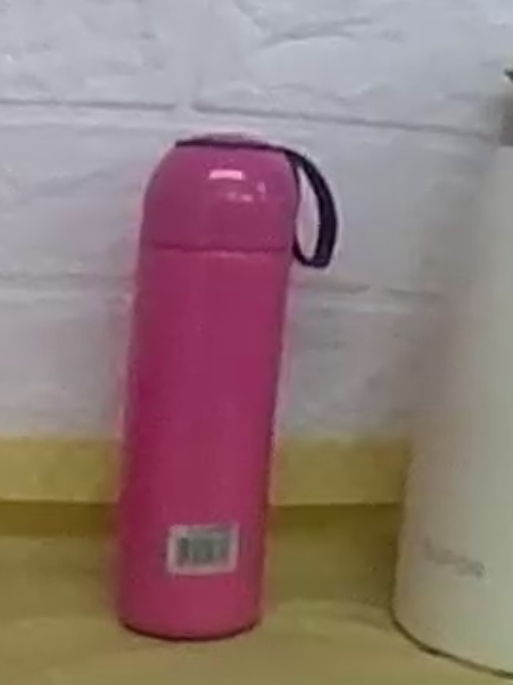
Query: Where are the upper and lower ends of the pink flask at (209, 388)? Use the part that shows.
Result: (244, 136) and (187, 641)
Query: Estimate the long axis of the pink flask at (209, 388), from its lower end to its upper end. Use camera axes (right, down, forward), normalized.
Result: x=0.10, y=-0.99, z=-0.06
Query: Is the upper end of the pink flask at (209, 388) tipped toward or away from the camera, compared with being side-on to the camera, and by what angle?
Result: 6 degrees toward
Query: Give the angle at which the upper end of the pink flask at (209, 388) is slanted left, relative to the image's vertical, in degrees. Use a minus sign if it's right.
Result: -6
